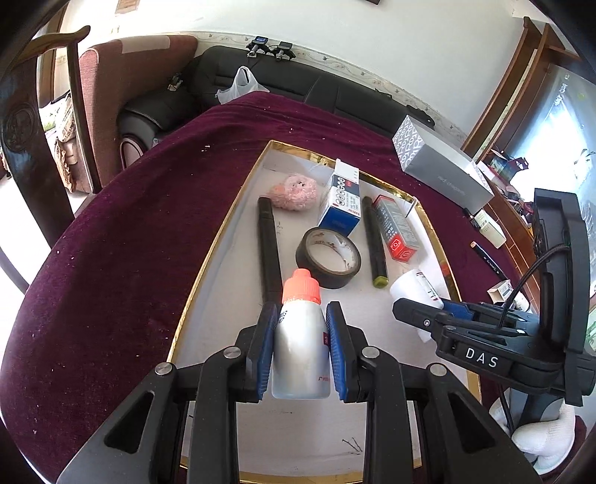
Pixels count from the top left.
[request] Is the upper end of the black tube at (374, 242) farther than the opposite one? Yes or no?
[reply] yes
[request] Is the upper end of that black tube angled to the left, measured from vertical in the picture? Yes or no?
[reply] yes
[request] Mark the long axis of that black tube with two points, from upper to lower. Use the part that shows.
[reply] (364, 197) and (382, 287)
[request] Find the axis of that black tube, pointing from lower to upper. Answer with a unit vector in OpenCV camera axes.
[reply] x=0.09, y=-0.70, z=0.71
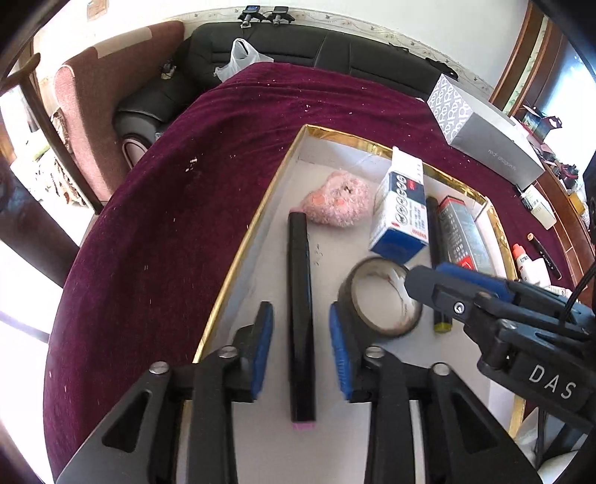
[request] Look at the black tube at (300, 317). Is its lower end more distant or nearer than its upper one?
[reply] nearer
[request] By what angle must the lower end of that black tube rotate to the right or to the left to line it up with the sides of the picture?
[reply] turn it 2 degrees left
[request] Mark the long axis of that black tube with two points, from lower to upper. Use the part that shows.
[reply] (303, 422) and (297, 211)
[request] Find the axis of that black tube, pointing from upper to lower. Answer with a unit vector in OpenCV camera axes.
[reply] x=0.03, y=0.85, z=-0.53
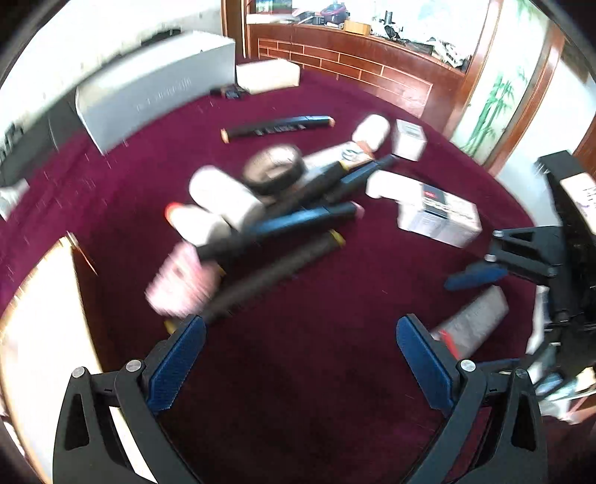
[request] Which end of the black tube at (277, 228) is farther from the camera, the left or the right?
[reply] right
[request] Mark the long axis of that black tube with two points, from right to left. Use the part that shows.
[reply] (357, 204) and (198, 255)
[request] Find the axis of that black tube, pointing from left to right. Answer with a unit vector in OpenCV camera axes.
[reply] x=0.89, y=-0.31, z=0.34
